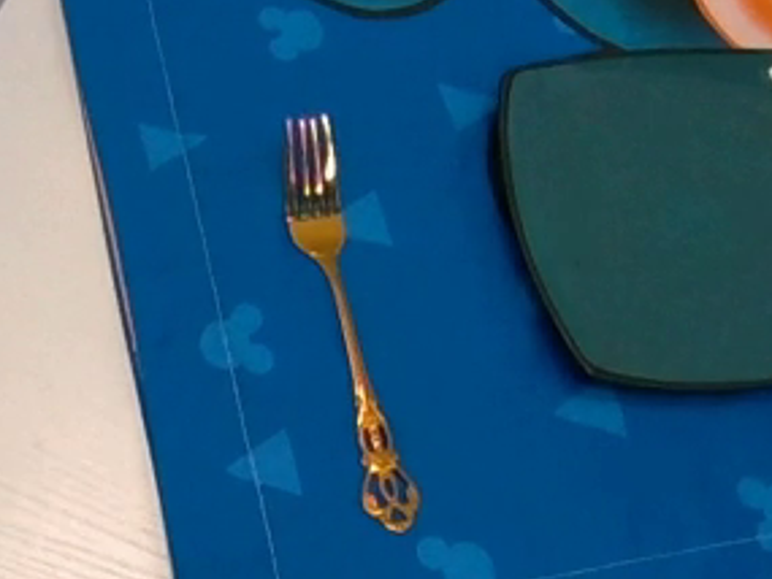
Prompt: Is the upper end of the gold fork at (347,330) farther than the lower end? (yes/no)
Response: yes

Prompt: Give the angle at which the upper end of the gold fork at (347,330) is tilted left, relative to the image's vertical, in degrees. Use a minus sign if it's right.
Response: 14

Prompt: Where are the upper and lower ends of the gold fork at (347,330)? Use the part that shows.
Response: (293,119) and (398,532)

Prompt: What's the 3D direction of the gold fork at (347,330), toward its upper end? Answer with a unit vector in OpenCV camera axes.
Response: x=-0.25, y=-0.88, z=0.41

